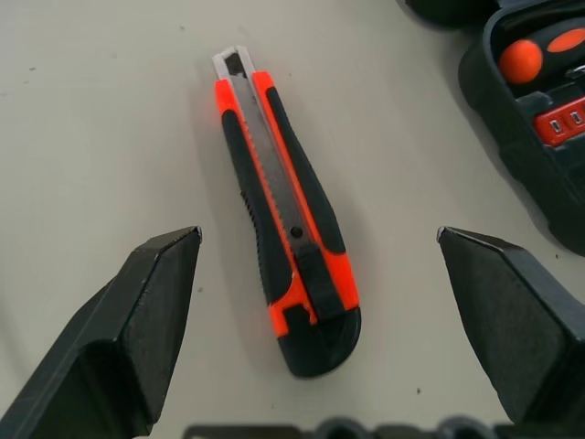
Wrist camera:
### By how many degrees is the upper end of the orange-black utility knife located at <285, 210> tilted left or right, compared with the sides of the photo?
left by 17°

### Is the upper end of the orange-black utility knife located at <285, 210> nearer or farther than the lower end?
farther

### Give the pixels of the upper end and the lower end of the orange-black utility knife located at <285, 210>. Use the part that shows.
<235, 46> and <335, 370>

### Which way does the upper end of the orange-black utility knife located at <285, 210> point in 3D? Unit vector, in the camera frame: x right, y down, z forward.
[-0.29, -0.92, 0.26]

